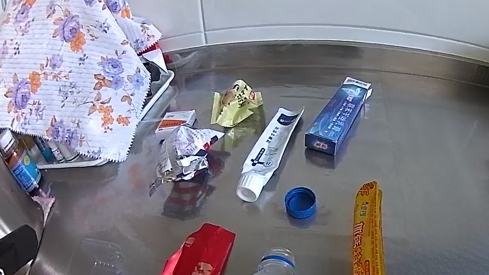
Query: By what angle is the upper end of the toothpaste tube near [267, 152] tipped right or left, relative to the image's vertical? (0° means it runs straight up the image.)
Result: right by 28°
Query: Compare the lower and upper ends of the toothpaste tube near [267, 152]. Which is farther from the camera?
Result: upper
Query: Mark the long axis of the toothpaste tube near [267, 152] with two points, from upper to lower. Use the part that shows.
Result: [294, 104] and [242, 200]
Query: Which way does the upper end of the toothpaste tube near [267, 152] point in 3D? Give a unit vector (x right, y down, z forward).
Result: x=0.37, y=-0.54, z=0.76
